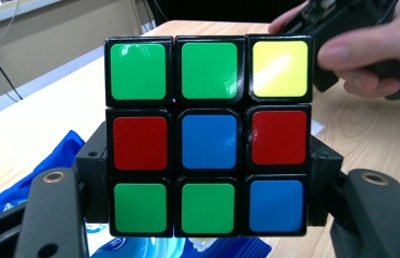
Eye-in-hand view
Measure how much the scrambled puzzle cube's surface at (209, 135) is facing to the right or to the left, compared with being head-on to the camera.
7 degrees right
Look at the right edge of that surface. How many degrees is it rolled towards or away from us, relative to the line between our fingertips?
2 degrees towards
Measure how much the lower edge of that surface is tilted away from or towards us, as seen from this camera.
7 degrees away
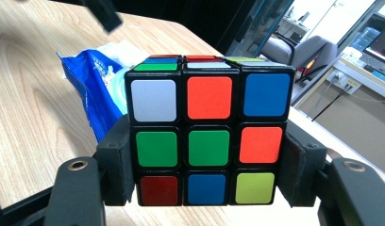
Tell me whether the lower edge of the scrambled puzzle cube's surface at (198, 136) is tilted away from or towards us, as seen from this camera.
away
